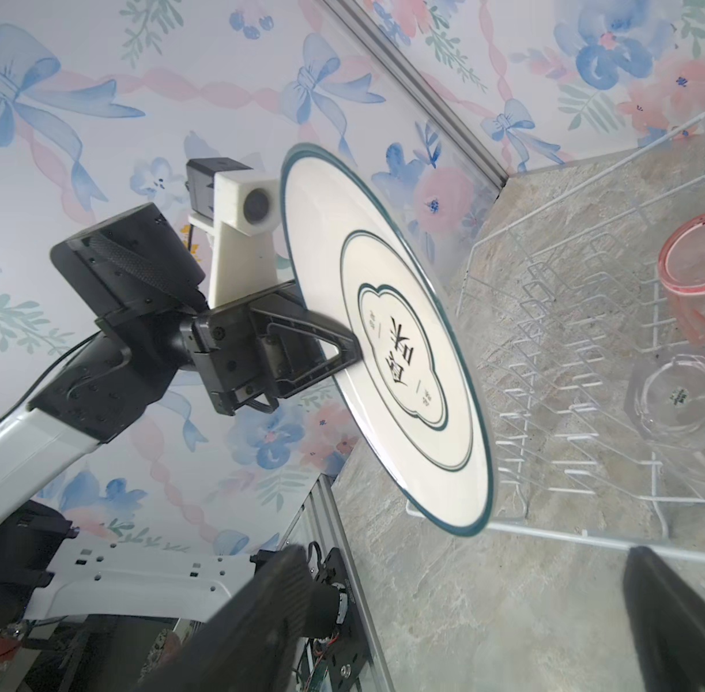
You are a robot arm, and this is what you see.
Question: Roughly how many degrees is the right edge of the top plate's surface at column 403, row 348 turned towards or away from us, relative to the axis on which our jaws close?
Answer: towards by 50°

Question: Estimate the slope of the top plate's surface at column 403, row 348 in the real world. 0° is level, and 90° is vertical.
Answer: 50°

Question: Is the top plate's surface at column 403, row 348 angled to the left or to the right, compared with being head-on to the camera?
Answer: left

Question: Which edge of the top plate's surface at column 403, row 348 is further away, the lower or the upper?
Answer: lower

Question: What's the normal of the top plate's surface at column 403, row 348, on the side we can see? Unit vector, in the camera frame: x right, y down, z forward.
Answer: [-0.88, 0.38, -0.30]

